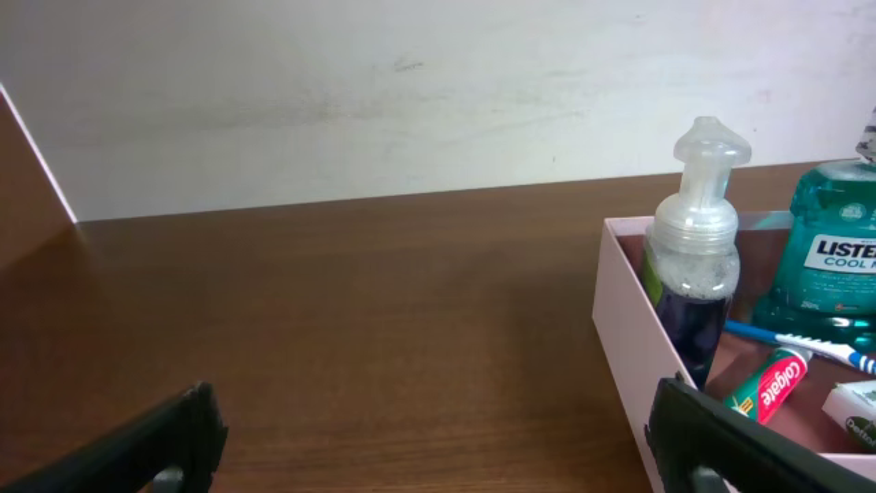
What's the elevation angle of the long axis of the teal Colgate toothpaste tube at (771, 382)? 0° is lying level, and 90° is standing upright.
1°
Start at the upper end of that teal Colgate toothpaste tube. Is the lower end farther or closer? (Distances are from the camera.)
closer
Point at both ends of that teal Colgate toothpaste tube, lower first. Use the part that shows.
(742, 417) and (801, 346)
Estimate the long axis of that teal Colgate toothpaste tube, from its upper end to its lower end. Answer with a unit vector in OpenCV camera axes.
[-0.80, 0.35, -0.49]
